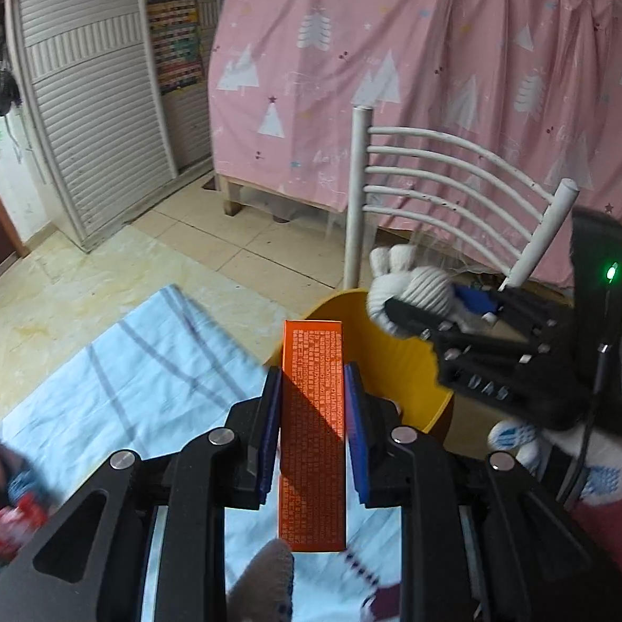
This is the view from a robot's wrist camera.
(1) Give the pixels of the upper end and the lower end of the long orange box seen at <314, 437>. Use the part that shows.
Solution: <312, 320> and <315, 552>
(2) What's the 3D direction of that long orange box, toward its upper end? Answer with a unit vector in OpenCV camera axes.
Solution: x=-0.01, y=-0.86, z=0.50
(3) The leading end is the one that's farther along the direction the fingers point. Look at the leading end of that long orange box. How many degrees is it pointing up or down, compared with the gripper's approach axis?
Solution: Up by 42°.
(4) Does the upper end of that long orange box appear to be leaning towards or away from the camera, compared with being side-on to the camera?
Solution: Away.
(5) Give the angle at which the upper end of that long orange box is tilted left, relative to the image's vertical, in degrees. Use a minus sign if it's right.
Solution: 1
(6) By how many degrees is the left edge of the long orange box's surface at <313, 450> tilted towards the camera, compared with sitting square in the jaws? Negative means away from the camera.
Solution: 2
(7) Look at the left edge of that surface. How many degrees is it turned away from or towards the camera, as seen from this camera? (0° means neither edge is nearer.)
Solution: Towards by 3°.
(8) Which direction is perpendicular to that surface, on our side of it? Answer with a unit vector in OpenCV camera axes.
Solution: x=0.04, y=-0.51, z=-0.86
